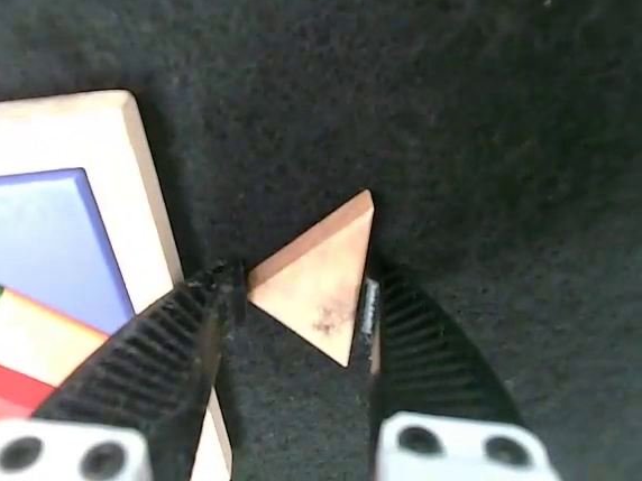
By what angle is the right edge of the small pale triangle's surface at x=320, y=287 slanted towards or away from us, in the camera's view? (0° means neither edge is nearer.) away from us by 4 degrees
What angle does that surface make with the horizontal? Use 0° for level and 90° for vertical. 3 degrees
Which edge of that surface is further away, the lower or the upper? the lower edge
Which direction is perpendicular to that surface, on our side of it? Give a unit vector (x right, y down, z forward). [0.05, 0.63, -0.77]
